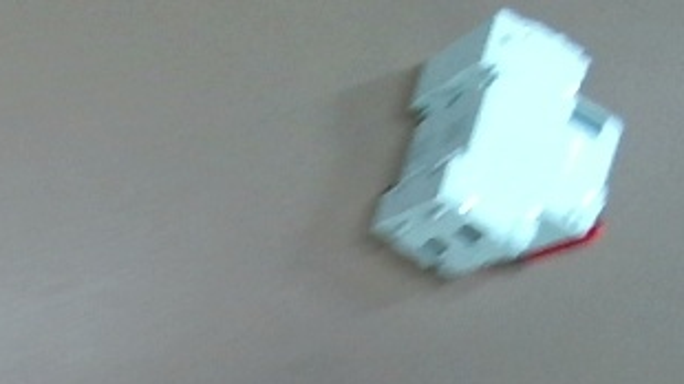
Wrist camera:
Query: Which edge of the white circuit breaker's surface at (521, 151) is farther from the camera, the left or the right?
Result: right
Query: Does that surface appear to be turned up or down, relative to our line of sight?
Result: up
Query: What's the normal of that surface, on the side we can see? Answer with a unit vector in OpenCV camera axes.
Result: (0.58, -0.30, -0.76)
